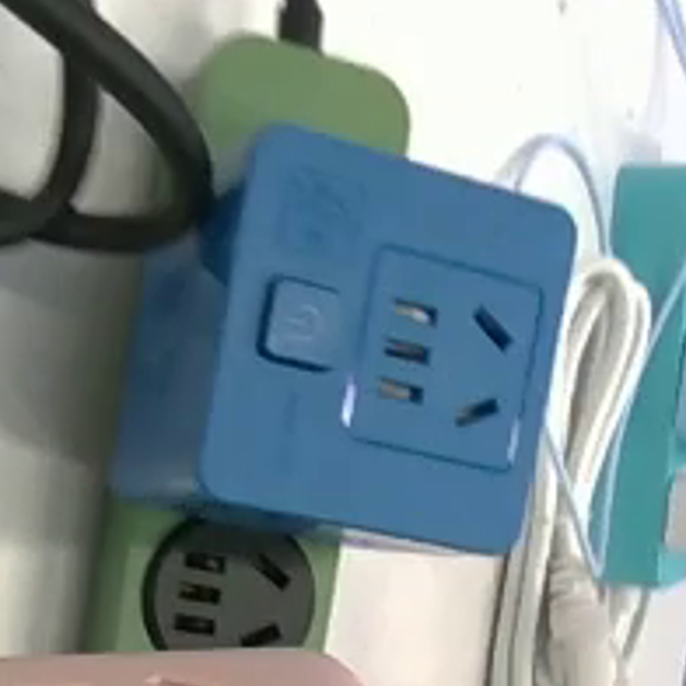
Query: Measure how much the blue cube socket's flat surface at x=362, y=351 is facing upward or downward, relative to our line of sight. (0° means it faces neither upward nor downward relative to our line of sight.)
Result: up by 5 deg
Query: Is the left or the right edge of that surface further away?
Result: right
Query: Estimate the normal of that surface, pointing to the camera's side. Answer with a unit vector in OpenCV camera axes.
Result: (0.36, -0.08, -0.93)
